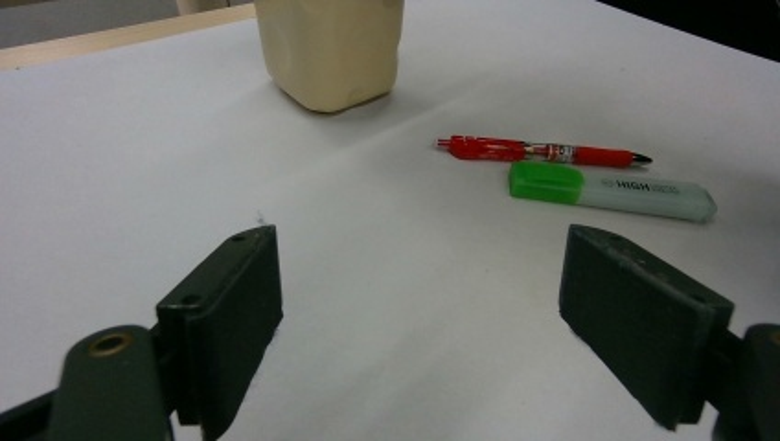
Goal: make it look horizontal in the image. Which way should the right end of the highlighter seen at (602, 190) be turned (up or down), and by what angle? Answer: turn it 7 deg up
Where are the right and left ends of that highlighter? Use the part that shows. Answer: (717, 205) and (509, 178)
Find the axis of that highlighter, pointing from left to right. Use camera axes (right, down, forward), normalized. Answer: (0.99, 0.13, -0.06)
